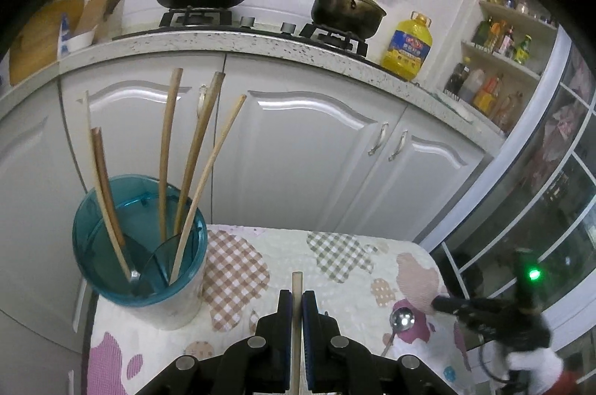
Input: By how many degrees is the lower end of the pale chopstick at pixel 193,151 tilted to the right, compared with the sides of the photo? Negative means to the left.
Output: -15
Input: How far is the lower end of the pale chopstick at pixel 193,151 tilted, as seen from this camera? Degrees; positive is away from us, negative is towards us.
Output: 16
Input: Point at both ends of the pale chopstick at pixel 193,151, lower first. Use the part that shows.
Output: 177,234 and 221,72
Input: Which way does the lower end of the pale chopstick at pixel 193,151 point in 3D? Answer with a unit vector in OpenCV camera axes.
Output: (-0.39, 0.87, 0.29)
